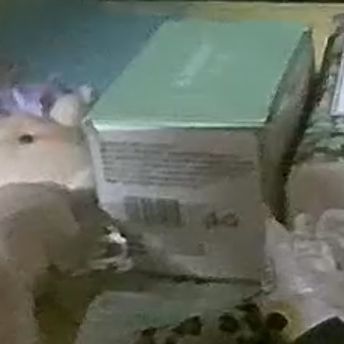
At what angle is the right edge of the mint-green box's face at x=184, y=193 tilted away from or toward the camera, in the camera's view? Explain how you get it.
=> Normal (right, down, forward): (-0.31, 0.49, -0.82)
Result: 20° toward
